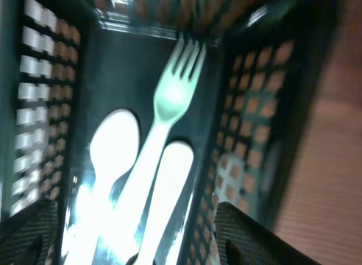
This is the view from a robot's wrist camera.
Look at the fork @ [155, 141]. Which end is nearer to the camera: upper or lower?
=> Upper.
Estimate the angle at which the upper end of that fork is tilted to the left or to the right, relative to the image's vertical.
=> 22 degrees right.
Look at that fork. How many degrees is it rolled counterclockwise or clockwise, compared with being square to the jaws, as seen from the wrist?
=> 20 degrees CW.
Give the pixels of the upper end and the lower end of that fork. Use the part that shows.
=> [195, 40] and [115, 243]
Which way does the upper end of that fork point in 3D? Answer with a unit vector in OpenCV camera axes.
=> [0.37, -0.92, -0.12]
